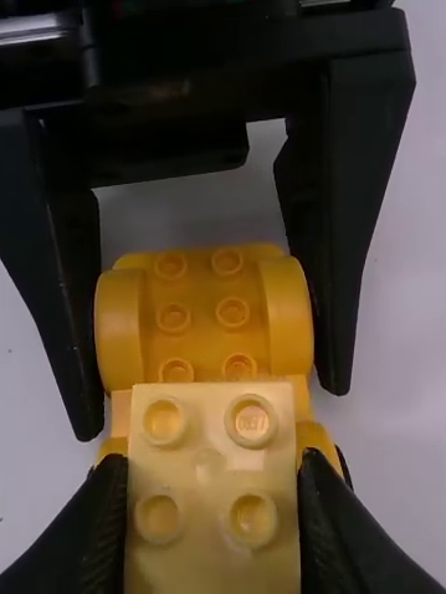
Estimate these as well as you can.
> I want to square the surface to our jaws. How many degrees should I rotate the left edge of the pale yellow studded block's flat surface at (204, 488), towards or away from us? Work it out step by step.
Normal (right, down, forward): [-0.04, -0.44, -0.90]
Line between the fingertips: [1.00, -0.01, 0.02]
Result: turn it 3° towards us
